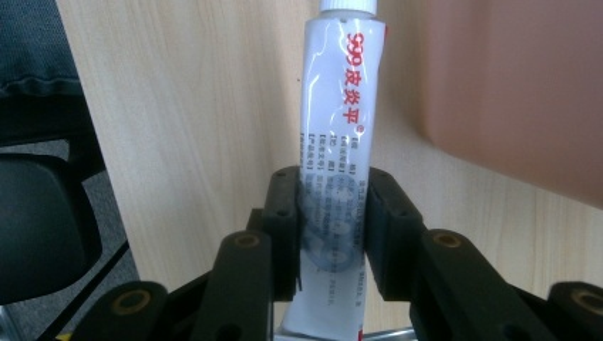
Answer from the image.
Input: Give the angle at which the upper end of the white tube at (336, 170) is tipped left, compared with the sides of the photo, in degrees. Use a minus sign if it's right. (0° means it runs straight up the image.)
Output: -2
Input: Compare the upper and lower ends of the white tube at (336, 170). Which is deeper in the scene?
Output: The lower end.
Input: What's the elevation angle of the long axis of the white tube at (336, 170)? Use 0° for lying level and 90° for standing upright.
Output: 6°.
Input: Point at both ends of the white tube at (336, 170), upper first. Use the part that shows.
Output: (342, 0) and (330, 339)
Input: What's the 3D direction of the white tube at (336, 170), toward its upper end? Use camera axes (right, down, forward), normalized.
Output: (0.00, -0.94, -0.33)
